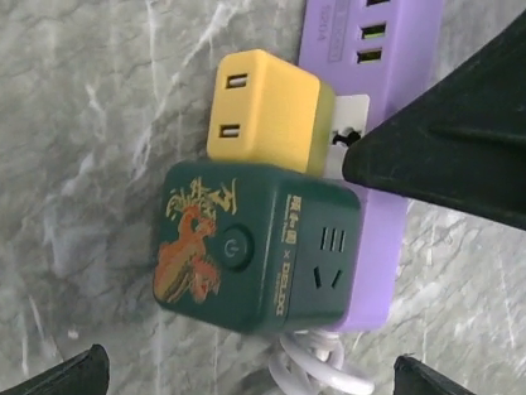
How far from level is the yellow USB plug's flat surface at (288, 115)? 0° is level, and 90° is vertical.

5 deg

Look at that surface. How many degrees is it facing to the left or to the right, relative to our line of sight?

41 deg to the right

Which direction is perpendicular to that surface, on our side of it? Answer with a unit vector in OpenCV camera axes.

x=0.62, y=0.02, z=-0.78

